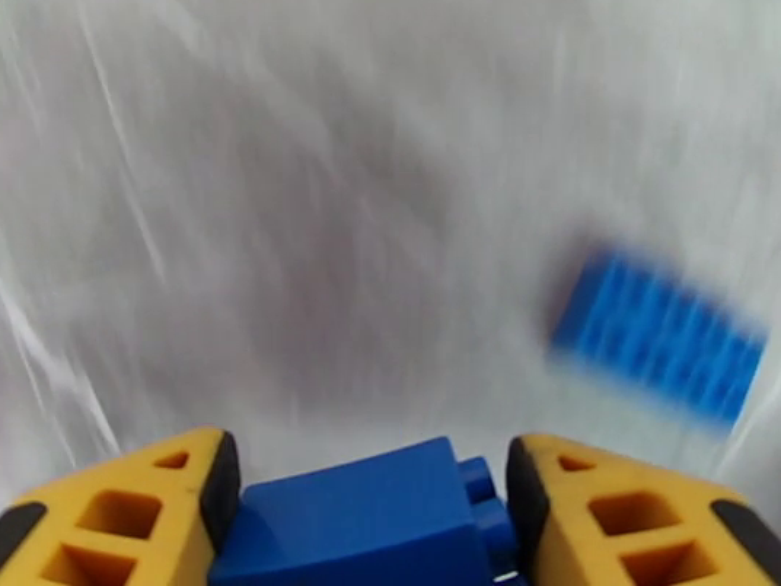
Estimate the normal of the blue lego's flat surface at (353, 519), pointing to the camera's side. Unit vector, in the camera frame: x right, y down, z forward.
(-0.26, -0.92, -0.30)
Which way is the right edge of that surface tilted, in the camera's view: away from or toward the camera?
Toward
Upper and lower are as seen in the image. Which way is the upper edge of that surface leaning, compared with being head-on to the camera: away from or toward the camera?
Away
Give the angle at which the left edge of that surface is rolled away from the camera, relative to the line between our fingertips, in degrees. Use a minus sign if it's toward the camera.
15
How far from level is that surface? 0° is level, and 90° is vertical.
74°
